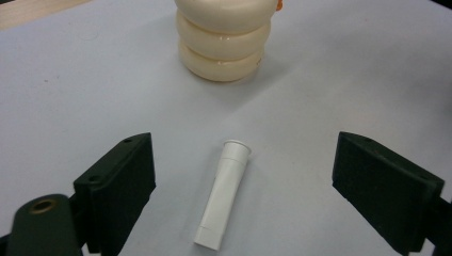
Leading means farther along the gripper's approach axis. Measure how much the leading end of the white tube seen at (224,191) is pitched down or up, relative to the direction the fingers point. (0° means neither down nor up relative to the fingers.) Up by 42 degrees.
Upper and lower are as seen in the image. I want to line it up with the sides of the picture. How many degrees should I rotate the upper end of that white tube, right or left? Turn it left by 17 degrees.
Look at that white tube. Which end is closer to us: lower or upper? Lower.
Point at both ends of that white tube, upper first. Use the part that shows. (239,141) and (207,247)
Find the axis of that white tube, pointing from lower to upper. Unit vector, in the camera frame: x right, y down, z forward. x=0.28, y=-0.83, z=0.48
